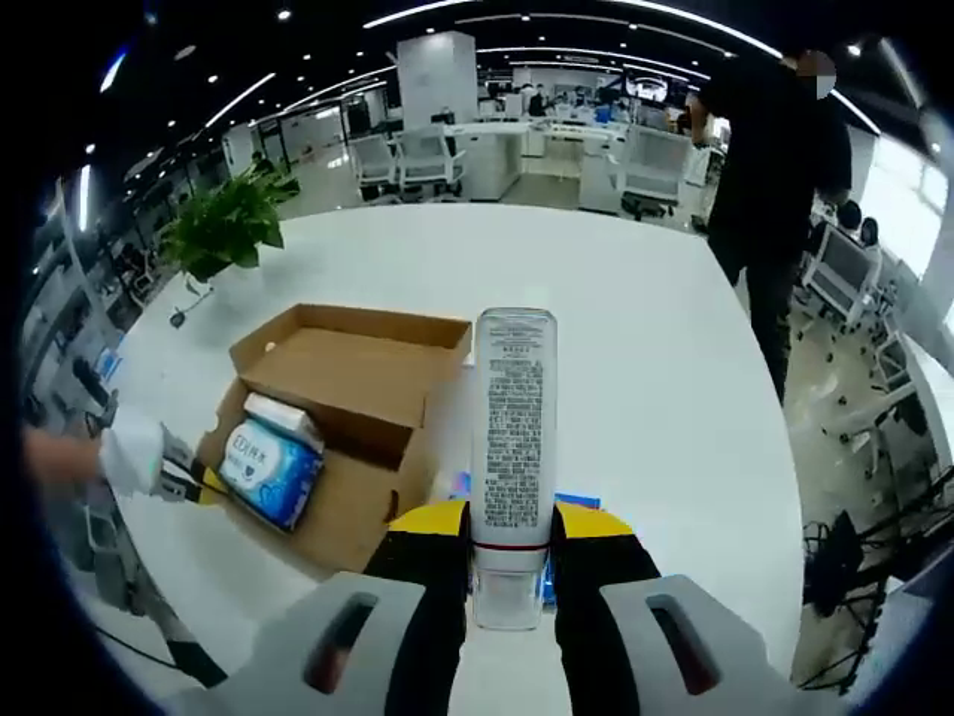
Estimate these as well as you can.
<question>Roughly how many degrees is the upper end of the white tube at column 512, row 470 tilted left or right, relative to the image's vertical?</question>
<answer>Right by 2°</answer>
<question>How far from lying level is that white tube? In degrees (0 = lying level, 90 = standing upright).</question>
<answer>34°</answer>
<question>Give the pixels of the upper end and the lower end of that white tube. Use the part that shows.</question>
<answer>column 515, row 309 and column 506, row 629</answer>
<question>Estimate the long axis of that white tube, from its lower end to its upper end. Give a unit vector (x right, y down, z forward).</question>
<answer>x=0.03, y=-0.99, z=0.14</answer>
